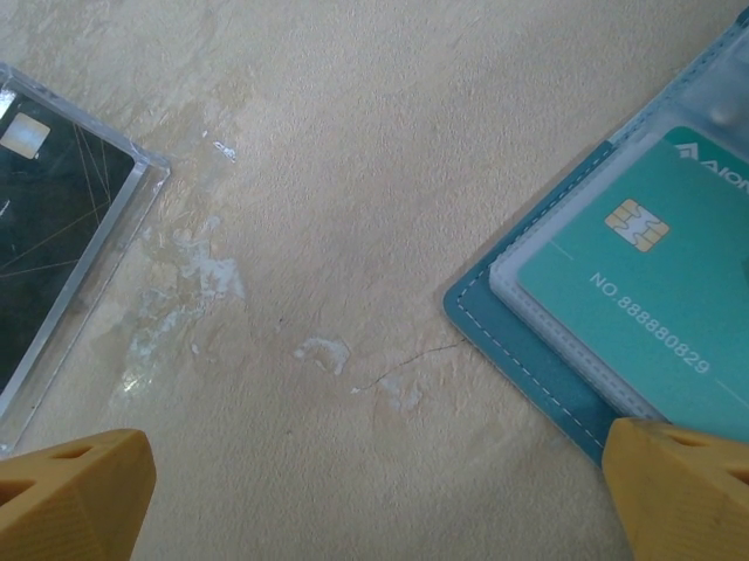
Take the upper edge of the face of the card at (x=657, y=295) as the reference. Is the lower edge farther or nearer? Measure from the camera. Nearer
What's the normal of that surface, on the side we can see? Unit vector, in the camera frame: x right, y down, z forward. (-0.27, -0.26, -0.93)
